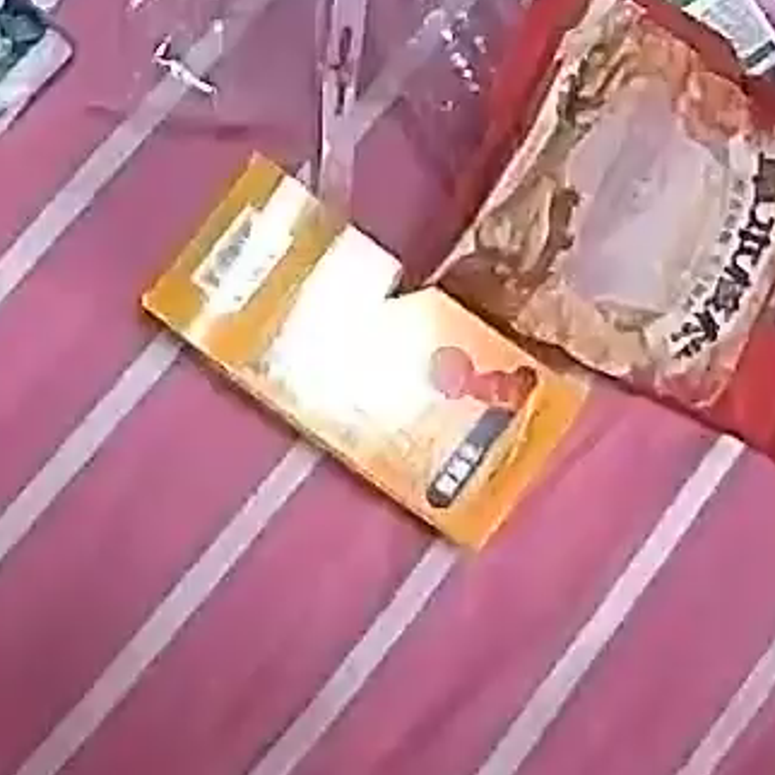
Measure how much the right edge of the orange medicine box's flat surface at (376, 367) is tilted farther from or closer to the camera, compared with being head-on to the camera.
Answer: Farther from the camera by 6 deg.
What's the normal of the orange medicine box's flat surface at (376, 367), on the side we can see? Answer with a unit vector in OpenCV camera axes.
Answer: [0.11, -0.01, -0.99]
